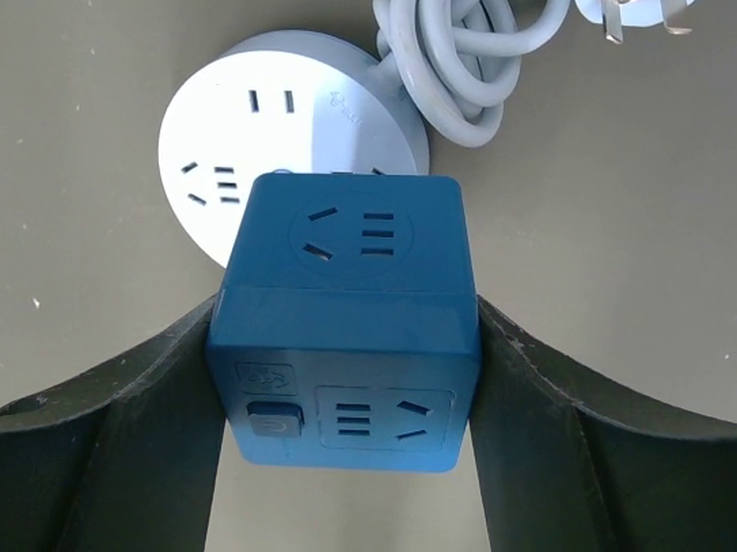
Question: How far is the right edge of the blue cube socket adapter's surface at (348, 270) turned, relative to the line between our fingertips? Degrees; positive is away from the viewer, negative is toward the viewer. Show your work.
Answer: Normal (right, down, forward): (-0.01, -0.64, -0.77)
Line between the fingertips: (1.00, 0.01, 0.03)
Result: -2

